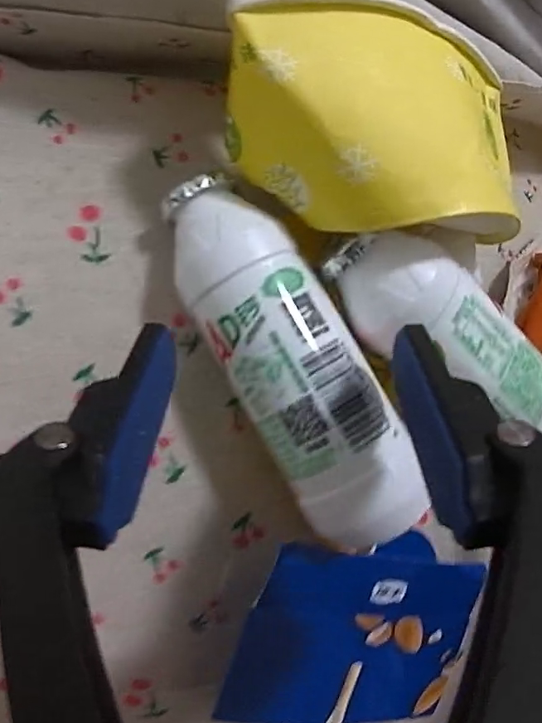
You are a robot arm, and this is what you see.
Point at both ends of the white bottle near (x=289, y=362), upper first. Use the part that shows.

(x=189, y=182) and (x=395, y=536)

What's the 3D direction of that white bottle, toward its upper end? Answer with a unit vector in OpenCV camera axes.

(-0.49, -0.87, 0.09)

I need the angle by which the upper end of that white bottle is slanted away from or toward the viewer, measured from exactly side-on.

5 degrees away.

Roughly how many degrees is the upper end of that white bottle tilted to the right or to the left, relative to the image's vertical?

30 degrees left.

